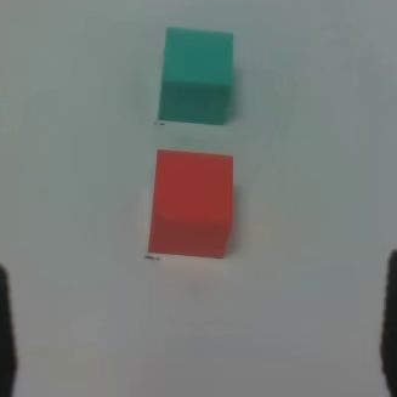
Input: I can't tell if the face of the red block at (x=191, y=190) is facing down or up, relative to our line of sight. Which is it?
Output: up
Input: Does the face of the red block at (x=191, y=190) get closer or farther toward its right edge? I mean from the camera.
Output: farther
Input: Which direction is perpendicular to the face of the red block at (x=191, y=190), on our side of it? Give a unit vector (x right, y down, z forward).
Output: x=0.15, y=-0.50, z=-0.85
